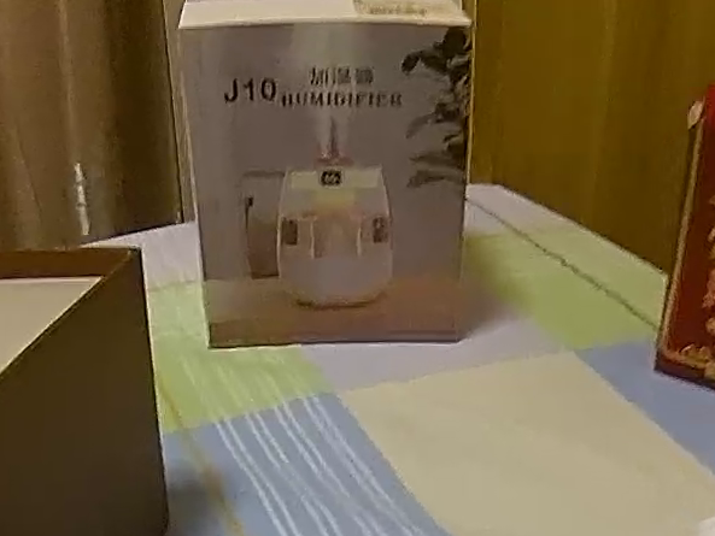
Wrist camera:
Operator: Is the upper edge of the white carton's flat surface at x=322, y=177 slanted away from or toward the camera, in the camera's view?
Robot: toward
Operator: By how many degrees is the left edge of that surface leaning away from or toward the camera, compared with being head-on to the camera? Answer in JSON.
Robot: {"direction": "toward", "degrees": 4}
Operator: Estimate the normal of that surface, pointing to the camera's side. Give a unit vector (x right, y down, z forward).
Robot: (0.10, 0.36, -0.93)
